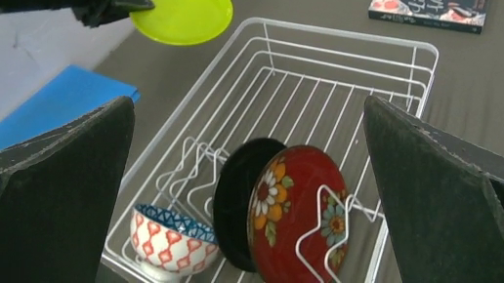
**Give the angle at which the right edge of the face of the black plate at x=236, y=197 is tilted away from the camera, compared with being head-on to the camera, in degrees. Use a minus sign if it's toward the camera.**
34

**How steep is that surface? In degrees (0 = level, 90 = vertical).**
57°.

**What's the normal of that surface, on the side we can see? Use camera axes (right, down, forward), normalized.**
x=0.58, y=-0.07, z=-0.81

